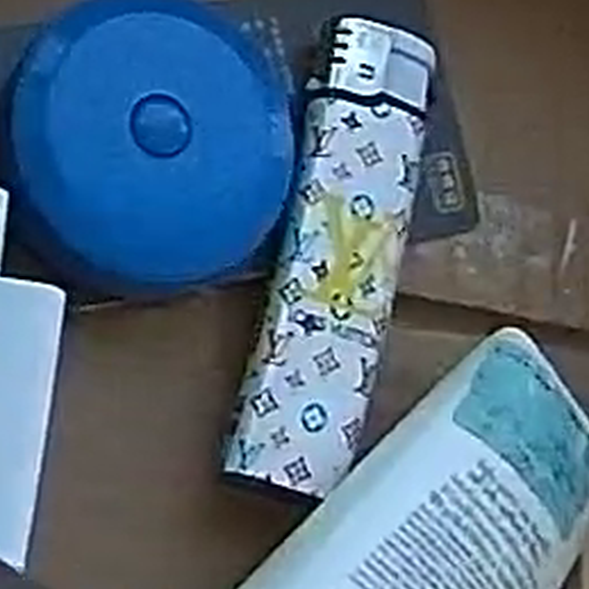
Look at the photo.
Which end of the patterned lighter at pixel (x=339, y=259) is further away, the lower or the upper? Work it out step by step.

Ends: lower (x=278, y=495); upper (x=382, y=20)
Axis, upper to lower (right, down, forward): x=-0.21, y=0.92, z=-0.32
Result: Upper

